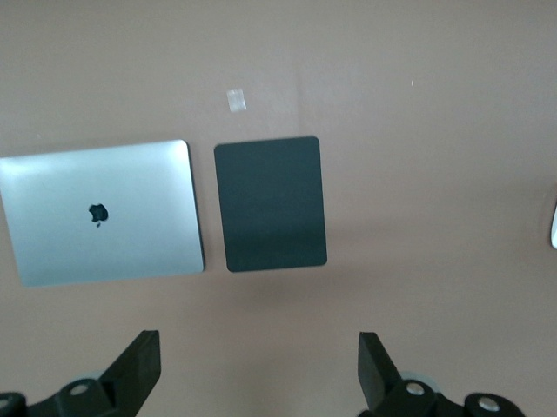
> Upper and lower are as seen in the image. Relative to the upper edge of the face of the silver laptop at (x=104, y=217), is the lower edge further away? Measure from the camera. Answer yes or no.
Yes.
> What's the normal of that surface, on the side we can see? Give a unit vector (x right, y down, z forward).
(-0.03, 0.16, -0.99)
